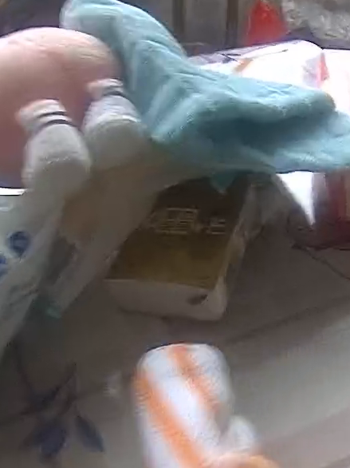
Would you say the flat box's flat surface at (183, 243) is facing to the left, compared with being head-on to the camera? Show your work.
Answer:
Normal (right, down, forward): x=-0.19, y=-0.61, z=-0.77
Result: Yep.
